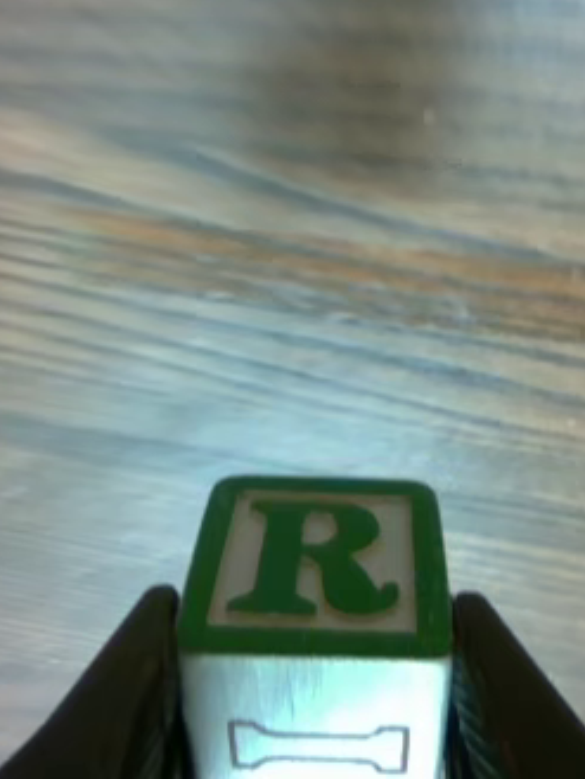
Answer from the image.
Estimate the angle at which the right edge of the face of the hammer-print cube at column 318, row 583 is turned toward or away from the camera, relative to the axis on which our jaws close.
1 degree toward

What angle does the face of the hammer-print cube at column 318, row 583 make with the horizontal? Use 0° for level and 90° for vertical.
88 degrees

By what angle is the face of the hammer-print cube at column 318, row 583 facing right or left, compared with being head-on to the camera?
2 degrees left

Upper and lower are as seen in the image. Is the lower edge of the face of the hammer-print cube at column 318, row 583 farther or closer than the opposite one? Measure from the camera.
closer

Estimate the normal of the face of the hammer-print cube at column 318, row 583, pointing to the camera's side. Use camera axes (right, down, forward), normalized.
x=-0.04, y=-0.84, z=-0.54

